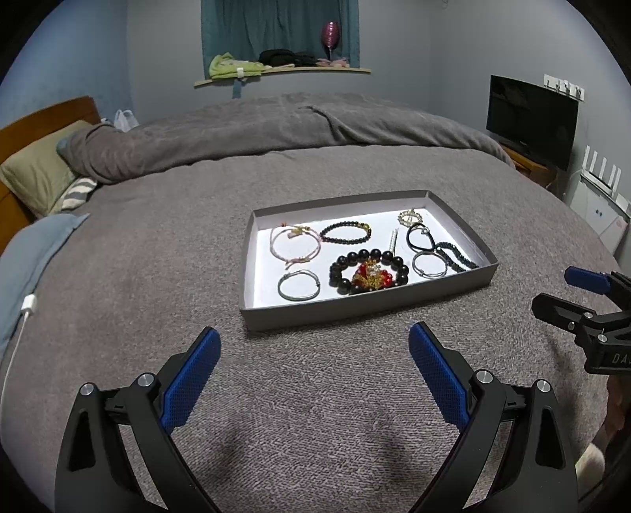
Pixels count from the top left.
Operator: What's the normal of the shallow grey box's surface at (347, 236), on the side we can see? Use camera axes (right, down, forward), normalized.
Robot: x=-0.08, y=-0.76, z=-0.65
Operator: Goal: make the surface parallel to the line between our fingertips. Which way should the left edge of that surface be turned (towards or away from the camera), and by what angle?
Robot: Turn it 5 degrees towards the camera.
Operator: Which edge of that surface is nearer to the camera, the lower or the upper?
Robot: Lower.
